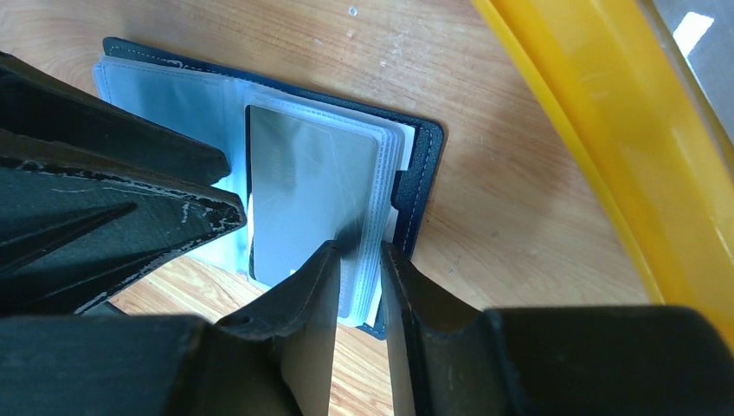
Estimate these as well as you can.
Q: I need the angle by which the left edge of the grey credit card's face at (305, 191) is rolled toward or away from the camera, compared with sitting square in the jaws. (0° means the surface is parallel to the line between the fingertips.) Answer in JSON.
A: {"direction": "away", "degrees": 22}
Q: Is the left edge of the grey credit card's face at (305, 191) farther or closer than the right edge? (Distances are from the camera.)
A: farther
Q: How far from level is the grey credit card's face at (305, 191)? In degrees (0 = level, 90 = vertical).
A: 2°
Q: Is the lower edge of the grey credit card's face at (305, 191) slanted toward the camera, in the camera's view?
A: no
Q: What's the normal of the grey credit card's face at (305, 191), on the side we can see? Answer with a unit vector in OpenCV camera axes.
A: x=-0.38, y=0.37, z=-0.84
